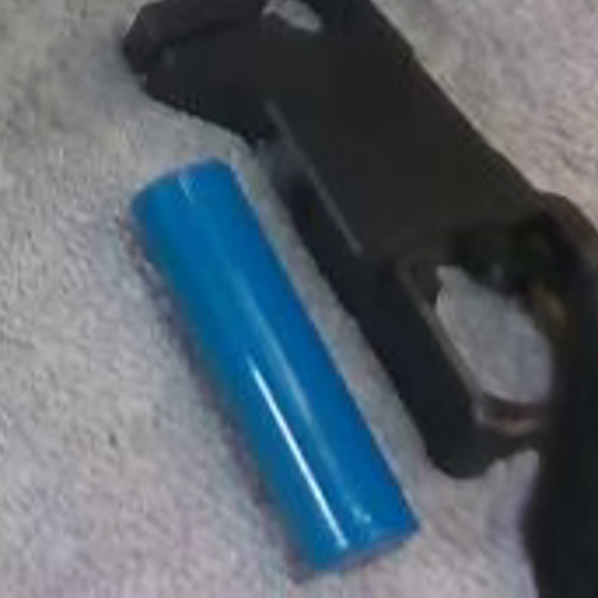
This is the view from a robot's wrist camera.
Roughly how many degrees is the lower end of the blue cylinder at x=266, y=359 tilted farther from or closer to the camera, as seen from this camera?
closer by 11°

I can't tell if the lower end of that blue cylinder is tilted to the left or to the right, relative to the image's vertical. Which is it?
right

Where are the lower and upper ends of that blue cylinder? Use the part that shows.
x=368, y=557 and x=170, y=175

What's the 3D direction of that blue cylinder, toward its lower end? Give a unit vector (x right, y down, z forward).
[0.43, 0.88, -0.20]

